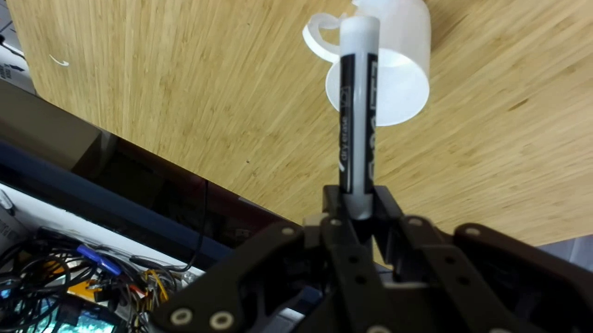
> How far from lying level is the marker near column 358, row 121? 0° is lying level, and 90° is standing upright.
46°.
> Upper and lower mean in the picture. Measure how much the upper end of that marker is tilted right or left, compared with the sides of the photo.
Right by 2°.
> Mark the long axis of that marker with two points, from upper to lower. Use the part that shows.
column 361, row 15 and column 355, row 219
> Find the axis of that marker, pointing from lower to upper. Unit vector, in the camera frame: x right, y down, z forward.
[0.00, -0.99, -0.15]
